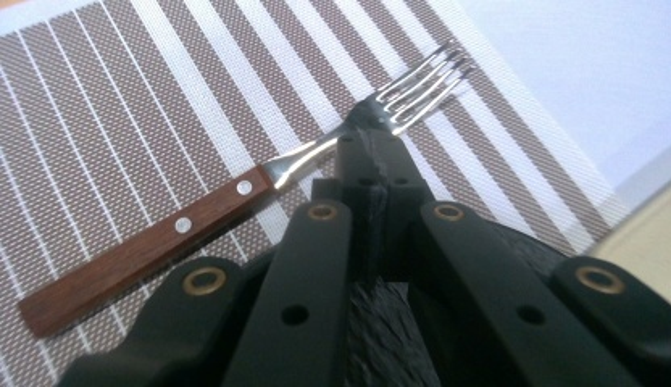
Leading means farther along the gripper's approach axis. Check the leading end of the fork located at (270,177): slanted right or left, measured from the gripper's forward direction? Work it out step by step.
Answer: Ends: right (468,59); left (26,324)
Axis, left to right (right, down, forward): [0.79, -0.53, 0.32]
Fingers: [0.02, -0.30, 0.95]
Result: right
